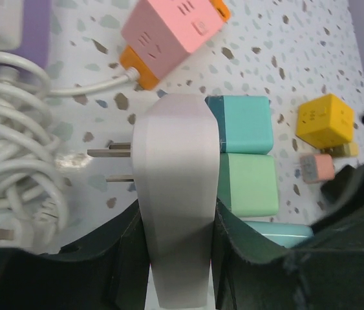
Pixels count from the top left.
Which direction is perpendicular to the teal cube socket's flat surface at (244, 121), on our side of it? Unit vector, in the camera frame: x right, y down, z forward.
x=-0.01, y=-0.31, z=-0.95
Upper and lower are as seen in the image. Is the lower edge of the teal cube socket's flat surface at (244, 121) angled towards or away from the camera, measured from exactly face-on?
towards the camera
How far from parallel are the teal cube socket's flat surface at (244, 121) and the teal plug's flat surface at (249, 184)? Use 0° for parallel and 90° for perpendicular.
4°
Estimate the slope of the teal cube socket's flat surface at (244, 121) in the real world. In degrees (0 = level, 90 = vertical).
29°
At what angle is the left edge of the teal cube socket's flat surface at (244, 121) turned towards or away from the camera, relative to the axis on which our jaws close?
towards the camera by 1°
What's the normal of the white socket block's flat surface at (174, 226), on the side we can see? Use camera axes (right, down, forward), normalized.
x=0.01, y=0.56, z=-0.83
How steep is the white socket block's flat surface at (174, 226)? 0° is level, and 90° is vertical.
51°
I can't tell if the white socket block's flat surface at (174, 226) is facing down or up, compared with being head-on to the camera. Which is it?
down
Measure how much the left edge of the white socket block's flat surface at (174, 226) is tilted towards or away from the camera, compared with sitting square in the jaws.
towards the camera by 2°
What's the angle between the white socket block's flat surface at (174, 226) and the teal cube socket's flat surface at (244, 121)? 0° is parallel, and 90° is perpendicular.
52°
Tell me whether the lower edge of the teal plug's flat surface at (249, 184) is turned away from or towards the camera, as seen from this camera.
towards the camera
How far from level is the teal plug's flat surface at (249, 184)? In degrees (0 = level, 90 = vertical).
25°
